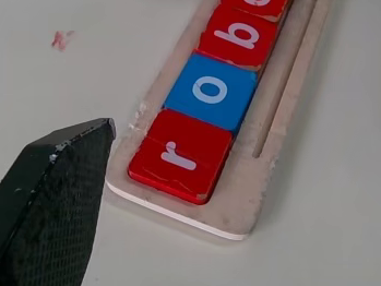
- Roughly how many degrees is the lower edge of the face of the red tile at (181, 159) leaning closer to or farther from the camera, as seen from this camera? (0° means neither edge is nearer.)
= closer to the camera by 24 deg
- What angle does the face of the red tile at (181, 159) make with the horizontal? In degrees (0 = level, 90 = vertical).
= 1 deg
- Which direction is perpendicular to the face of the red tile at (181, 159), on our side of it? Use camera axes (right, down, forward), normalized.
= [0.02, -0.44, -0.90]
